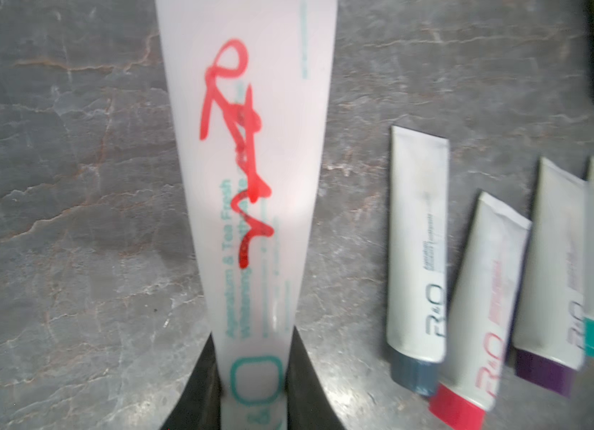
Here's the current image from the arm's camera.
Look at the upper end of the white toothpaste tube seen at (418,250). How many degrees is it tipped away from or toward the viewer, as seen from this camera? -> 13 deg away from the viewer
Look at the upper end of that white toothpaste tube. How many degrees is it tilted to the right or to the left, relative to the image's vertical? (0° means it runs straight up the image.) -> 2 deg to the right
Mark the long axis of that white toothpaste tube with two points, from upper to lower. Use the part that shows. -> (423,121) and (413,391)
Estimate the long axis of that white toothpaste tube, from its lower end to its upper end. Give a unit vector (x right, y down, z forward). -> [0.16, -0.95, 0.25]
